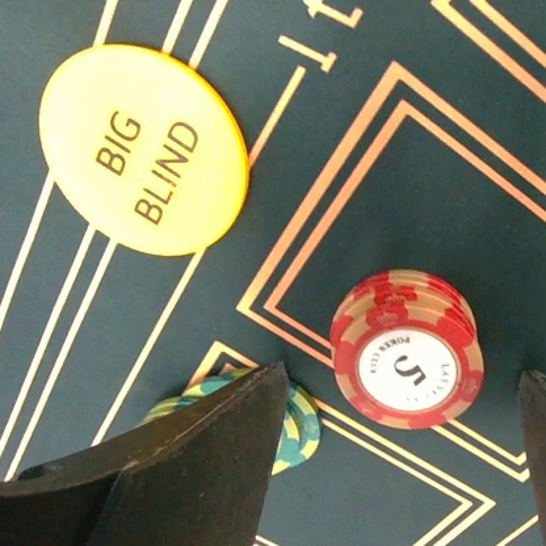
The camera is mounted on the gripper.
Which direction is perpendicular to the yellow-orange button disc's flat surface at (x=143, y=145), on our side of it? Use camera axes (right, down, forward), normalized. (-0.26, 0.41, -0.87)
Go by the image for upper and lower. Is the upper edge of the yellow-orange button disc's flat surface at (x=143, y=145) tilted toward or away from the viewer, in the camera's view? Toward
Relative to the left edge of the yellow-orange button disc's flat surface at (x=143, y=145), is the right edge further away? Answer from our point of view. No
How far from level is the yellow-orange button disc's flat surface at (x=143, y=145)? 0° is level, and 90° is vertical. 2°
